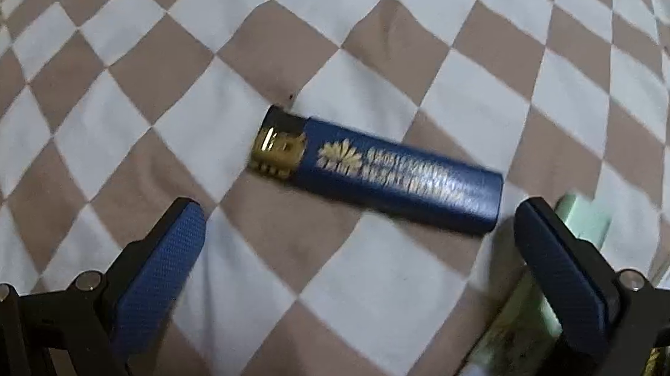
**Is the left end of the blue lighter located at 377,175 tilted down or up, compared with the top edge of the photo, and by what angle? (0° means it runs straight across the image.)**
Up by 17°.

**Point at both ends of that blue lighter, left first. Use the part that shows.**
256,134 and 500,210

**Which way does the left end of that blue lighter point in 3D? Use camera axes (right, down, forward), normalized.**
(-0.95, -0.32, 0.07)

